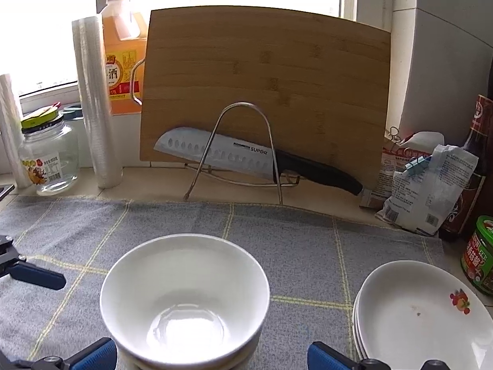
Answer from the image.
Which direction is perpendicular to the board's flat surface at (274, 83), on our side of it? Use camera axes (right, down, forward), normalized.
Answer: x=-0.09, y=0.15, z=-0.98
